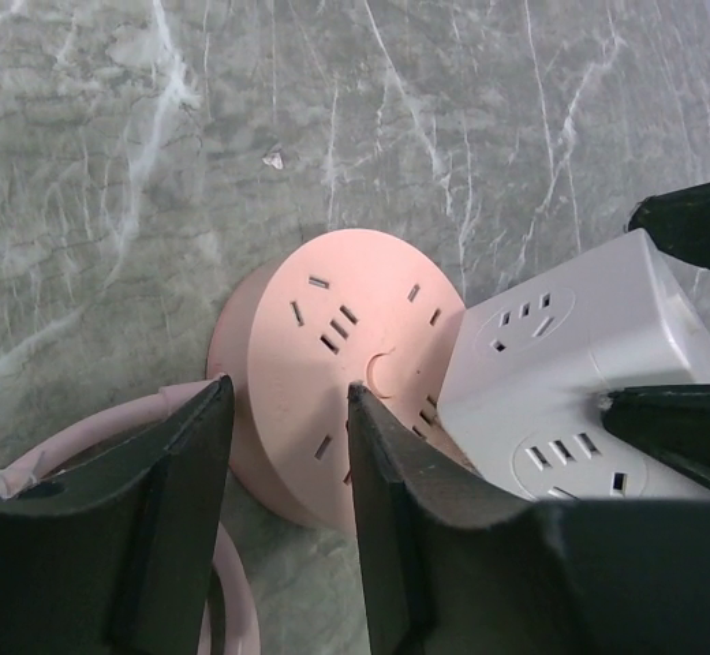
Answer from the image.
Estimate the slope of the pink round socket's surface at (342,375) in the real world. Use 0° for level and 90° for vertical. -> 3 degrees.
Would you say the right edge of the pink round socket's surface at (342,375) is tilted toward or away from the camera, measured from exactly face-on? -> Away.
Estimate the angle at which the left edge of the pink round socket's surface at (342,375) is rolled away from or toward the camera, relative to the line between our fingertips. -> 31 degrees toward.
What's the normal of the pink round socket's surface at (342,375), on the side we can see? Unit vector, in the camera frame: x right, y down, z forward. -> [0.59, -0.18, -0.79]
